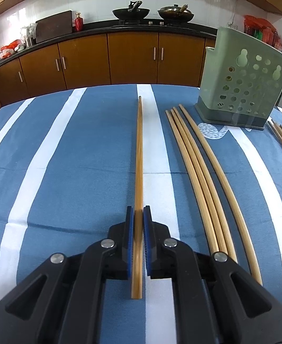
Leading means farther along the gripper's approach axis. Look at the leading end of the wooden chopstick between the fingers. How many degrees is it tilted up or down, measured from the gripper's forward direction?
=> Up by 36 degrees
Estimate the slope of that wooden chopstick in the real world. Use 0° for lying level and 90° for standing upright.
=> 1 degree
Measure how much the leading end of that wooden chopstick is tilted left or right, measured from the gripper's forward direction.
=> Right by 1 degree
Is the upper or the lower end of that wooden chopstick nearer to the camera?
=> Lower
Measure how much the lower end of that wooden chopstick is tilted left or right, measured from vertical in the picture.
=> Left by 1 degree
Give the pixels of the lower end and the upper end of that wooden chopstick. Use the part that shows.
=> (137, 298) and (139, 96)
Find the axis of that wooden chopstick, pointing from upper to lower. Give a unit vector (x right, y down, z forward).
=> x=0.00, y=0.78, z=-0.63
